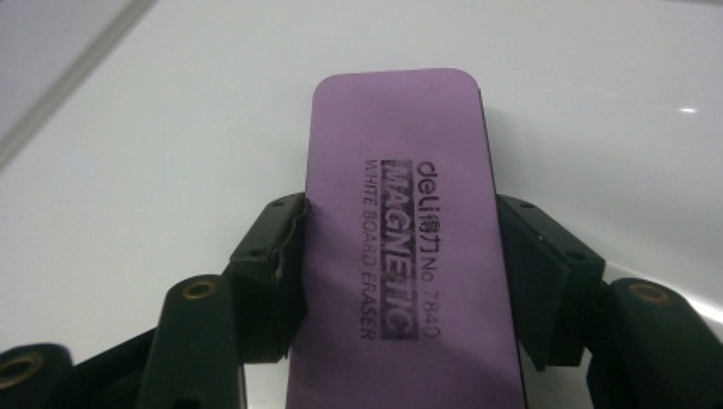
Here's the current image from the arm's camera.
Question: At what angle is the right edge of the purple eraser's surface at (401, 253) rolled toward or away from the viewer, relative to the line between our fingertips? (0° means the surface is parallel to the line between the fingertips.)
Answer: 6 degrees toward the viewer

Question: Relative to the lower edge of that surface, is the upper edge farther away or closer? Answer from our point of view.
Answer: farther away

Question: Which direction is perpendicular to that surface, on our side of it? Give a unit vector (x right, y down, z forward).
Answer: [-0.09, -0.33, -0.94]

